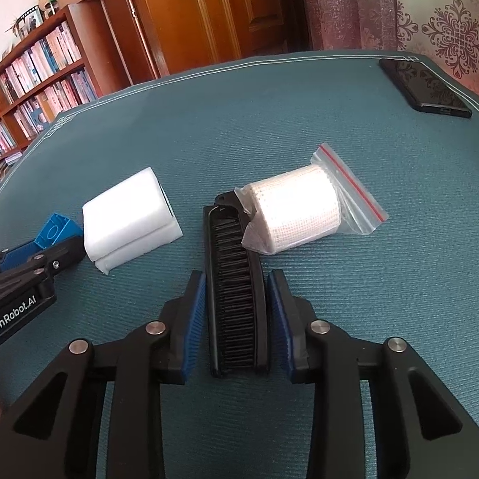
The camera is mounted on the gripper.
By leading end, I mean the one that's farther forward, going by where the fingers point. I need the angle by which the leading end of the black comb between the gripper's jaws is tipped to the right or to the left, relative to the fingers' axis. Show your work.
Ends: upper (x=220, y=193); lower (x=247, y=375)
Axis, lower to upper (right, down, forward): (-0.15, -0.83, 0.53)
Fingers: (-0.02, -0.36, 0.93)
Result: Left by 10°.
